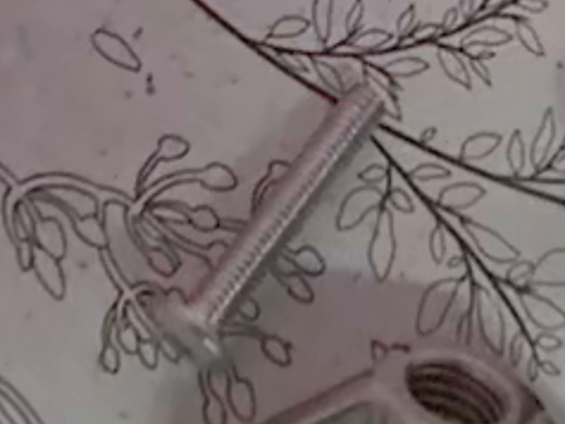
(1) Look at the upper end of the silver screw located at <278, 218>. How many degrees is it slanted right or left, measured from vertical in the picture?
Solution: 37° right
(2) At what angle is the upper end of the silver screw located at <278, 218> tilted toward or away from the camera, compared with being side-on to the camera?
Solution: 16° away
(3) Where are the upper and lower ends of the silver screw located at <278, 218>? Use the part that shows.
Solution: <377, 84> and <174, 357>
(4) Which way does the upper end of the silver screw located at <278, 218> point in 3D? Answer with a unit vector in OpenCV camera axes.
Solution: x=0.61, y=-0.74, z=0.28
